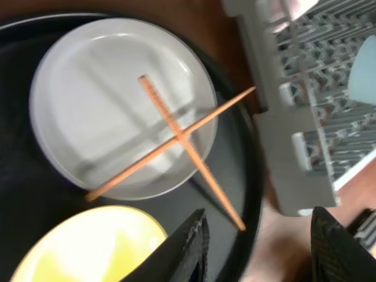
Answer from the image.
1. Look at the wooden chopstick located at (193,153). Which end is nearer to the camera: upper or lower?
The upper end
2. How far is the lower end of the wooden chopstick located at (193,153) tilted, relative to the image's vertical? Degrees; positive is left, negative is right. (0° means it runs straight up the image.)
-34
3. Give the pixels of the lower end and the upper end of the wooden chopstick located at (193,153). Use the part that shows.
(244,229) and (141,76)
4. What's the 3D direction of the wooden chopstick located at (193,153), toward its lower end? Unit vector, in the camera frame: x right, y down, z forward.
x=0.50, y=0.76, z=0.42
